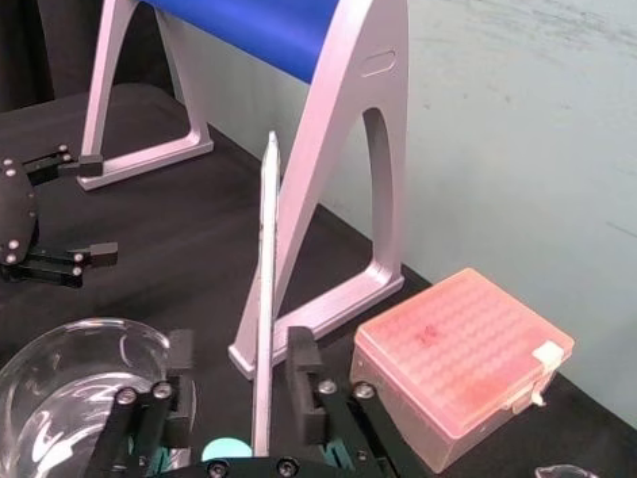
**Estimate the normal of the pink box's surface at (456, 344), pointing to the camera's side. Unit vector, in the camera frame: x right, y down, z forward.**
(0.10, -0.75, -0.65)

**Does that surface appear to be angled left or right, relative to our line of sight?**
Right.

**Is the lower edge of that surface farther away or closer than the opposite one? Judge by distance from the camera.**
Closer.

